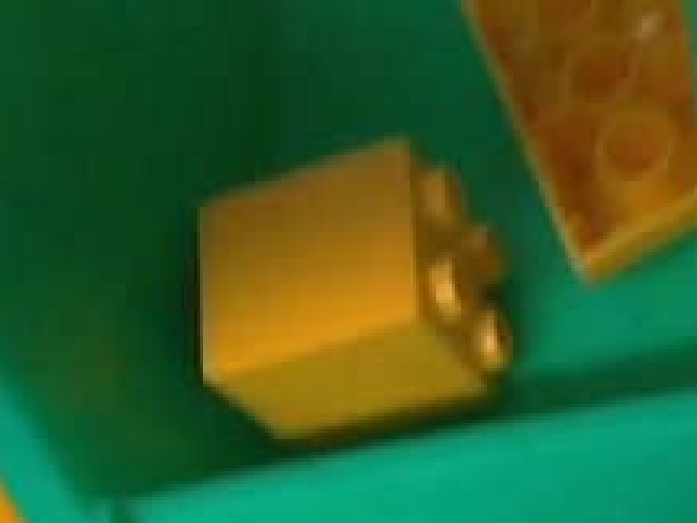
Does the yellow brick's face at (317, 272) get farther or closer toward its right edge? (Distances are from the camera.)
closer

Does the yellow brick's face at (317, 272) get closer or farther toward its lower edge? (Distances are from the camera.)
closer

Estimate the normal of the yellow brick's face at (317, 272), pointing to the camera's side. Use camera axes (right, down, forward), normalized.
(-0.46, -0.50, -0.74)

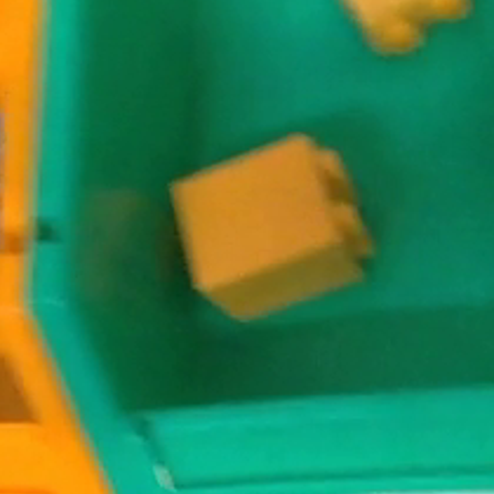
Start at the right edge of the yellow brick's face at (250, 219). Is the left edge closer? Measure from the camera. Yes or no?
no

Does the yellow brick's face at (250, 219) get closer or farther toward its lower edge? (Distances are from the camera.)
closer

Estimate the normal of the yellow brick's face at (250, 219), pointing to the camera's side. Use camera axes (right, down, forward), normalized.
(-0.28, -0.32, -0.91)

